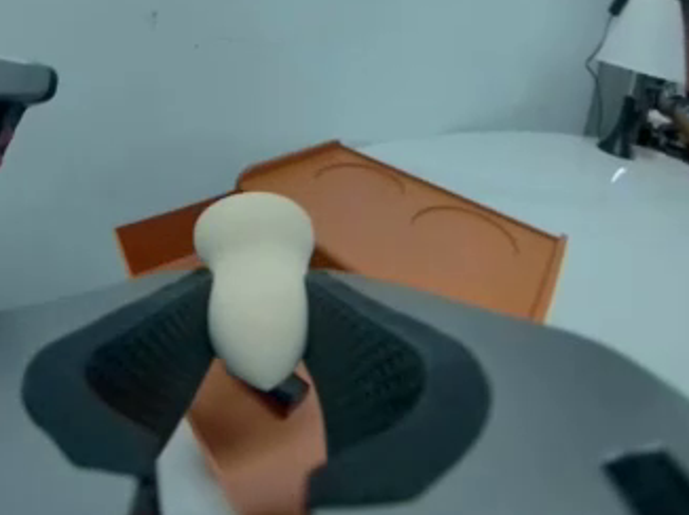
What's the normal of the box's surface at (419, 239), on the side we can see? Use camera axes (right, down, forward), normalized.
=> (0.14, -0.72, -0.68)
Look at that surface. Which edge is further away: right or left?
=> Right
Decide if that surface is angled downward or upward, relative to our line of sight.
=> Up
